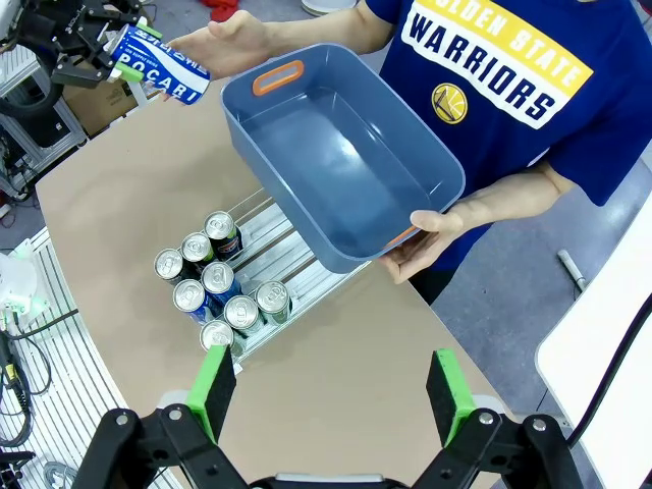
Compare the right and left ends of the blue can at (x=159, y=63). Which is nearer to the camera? left
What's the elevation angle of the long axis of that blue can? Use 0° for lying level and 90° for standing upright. 53°
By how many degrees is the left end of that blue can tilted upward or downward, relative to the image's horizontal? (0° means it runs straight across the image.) up by 33°
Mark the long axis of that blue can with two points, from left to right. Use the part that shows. (x=115, y=35) and (x=203, y=93)
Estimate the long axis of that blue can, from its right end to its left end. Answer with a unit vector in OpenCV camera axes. x=-0.53, y=-0.27, z=-0.80
